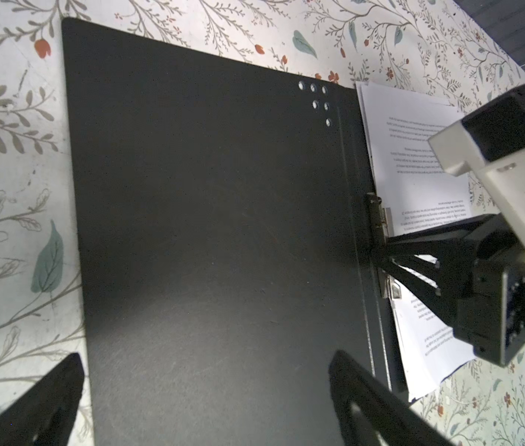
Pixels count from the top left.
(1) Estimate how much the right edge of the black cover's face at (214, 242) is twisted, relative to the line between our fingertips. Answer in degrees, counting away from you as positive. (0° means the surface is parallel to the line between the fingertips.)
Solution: 25
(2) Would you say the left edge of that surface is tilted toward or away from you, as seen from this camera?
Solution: toward
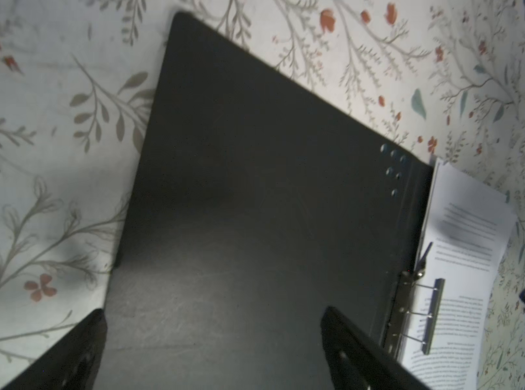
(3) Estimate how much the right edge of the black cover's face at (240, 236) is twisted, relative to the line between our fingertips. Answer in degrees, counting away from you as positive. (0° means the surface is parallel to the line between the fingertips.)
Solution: 22
